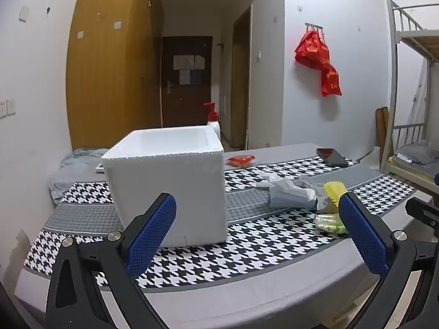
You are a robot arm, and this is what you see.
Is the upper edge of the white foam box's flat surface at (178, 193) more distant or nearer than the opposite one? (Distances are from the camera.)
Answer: nearer
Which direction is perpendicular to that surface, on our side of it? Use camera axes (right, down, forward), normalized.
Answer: x=0.14, y=0.37, z=-0.92
